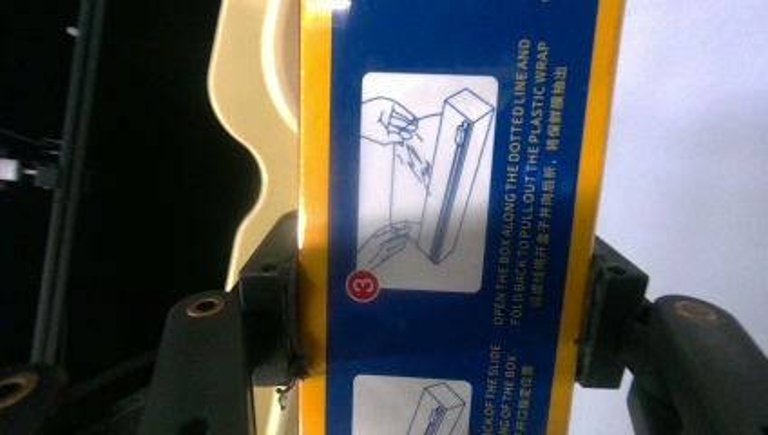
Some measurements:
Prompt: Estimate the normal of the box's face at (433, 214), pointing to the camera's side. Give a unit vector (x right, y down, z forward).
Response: x=-0.10, y=0.18, z=-0.98

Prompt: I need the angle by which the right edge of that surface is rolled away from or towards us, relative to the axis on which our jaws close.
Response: Towards by 6°

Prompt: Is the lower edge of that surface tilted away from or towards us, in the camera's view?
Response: Away

